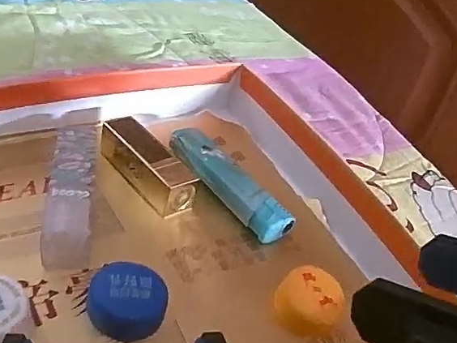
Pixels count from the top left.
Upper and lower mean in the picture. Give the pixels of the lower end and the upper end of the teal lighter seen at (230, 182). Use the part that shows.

(282, 237) and (176, 129)

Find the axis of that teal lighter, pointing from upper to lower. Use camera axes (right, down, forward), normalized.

x=0.60, y=0.59, z=-0.54

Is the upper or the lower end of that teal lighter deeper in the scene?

The upper end.

